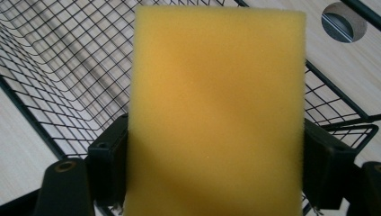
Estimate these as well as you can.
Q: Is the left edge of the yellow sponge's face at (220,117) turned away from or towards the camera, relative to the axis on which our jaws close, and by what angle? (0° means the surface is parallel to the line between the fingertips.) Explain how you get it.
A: Normal (right, down, forward): [0.00, 0.04, -1.00]
Line between the fingertips: [1.00, 0.01, 0.01]
Result: 0 deg.
